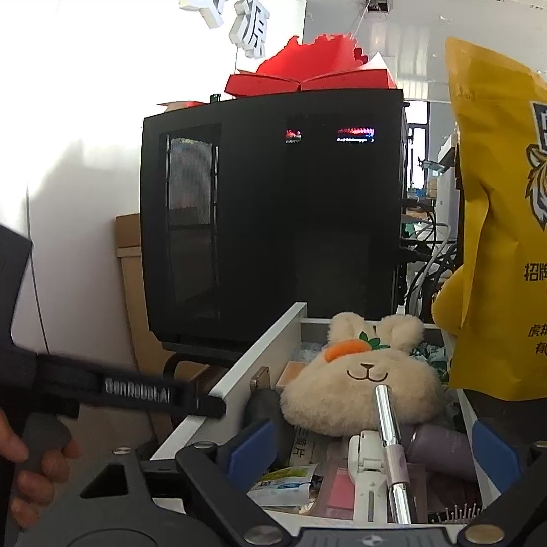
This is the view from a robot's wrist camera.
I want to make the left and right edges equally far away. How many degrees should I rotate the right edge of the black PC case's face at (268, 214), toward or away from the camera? Turn it away from the camera by 23°
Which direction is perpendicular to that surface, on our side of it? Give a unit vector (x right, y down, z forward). (-0.37, 0.19, -0.91)
